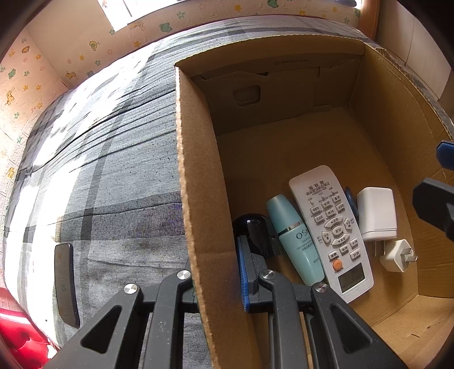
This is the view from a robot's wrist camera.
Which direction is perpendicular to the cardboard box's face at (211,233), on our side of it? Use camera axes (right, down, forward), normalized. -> (0.86, -0.35, -0.36)
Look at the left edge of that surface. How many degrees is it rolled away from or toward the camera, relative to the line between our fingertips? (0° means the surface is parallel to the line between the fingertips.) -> 58° toward.
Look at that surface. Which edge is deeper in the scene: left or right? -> Right.
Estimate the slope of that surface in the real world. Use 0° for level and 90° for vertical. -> 73°.
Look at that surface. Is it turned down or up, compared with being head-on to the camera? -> Up.
